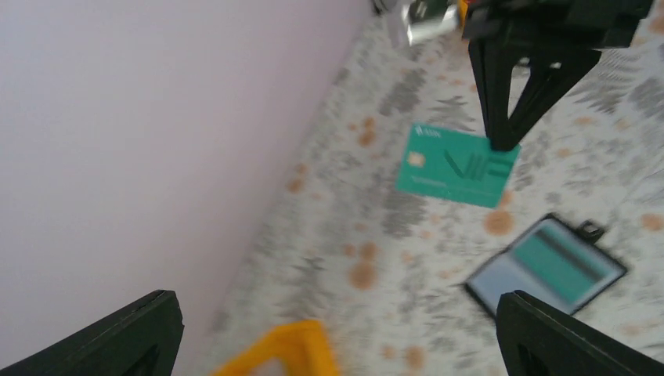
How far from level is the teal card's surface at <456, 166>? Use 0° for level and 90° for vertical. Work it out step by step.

Normal (right, down, forward): (0.02, 0.35, -0.94)
Up: (-0.50, -0.47, -0.73)
Result: 59°

